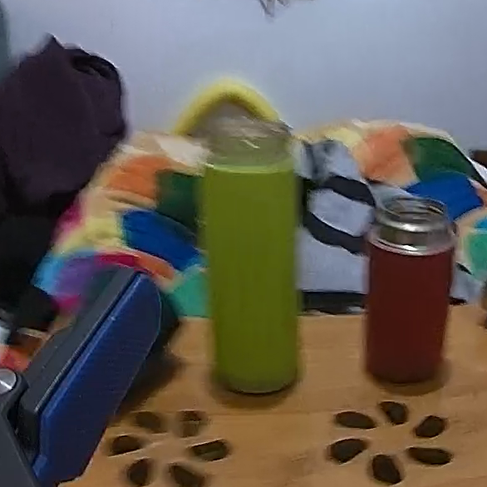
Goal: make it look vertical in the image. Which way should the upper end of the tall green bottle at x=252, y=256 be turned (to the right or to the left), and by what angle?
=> turn it 3° right
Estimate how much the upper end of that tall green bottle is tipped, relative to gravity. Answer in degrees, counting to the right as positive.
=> 0
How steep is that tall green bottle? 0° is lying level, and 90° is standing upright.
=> 89°
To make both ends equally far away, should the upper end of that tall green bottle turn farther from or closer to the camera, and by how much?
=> turn it 27° farther from the camera
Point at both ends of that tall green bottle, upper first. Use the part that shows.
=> x=249, y=118 and x=261, y=393
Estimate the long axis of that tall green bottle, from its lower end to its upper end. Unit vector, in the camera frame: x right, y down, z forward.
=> [-0.03, -0.92, -0.39]
